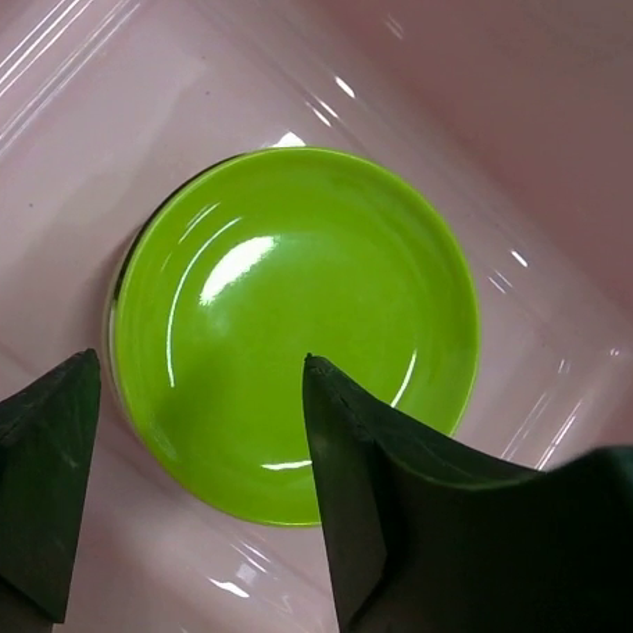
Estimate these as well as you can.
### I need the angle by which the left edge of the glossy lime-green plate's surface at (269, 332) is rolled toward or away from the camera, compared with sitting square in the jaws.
9° toward

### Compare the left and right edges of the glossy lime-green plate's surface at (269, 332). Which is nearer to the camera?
left

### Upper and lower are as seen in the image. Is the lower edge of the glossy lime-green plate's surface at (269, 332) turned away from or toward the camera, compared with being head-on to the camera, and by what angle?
3° away

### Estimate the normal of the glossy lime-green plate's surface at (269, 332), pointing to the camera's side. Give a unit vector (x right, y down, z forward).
x=0.32, y=0.02, z=-0.95

